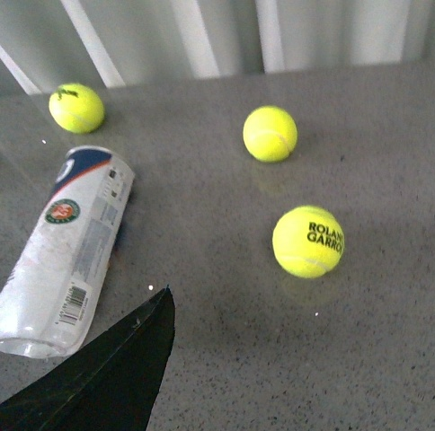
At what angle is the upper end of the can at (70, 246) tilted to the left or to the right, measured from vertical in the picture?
Right by 18°

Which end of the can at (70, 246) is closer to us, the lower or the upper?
Lower

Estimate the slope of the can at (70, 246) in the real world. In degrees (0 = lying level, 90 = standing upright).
4°

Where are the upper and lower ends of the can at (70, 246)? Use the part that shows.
(102, 148) and (34, 357)

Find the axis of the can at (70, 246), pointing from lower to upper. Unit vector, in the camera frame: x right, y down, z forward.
[0.04, -0.81, 0.59]

